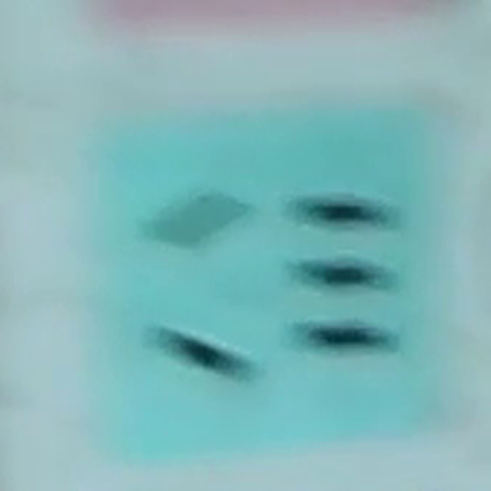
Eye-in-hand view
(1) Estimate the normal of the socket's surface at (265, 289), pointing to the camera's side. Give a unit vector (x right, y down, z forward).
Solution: [0.29, 0.22, -0.93]
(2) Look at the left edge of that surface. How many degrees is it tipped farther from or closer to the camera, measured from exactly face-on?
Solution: closer to the camera by 18°
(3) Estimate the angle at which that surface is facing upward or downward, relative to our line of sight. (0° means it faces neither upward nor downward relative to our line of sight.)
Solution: downward by 15°
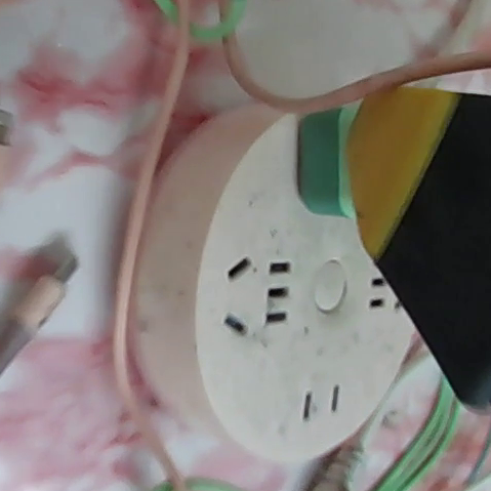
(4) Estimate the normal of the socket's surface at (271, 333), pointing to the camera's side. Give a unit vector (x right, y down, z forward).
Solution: [0.67, 0.13, -0.73]
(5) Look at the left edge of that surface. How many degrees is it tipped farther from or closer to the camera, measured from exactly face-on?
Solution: closer to the camera by 45°
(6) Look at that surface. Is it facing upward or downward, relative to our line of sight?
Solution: downward
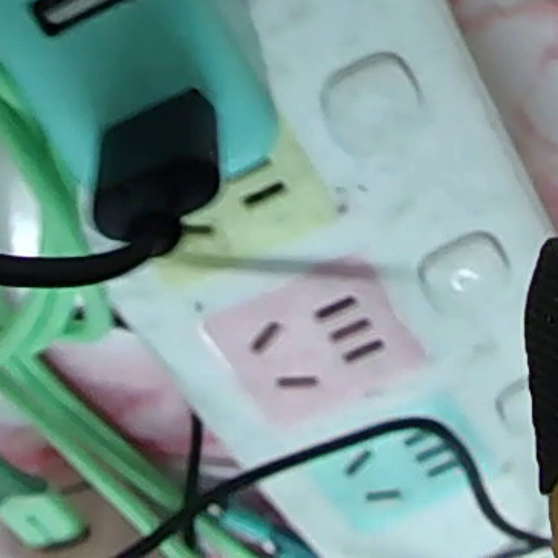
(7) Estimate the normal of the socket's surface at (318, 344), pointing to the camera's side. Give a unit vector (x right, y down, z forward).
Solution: [0.11, 0.55, -0.83]
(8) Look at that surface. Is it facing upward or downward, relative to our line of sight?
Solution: downward
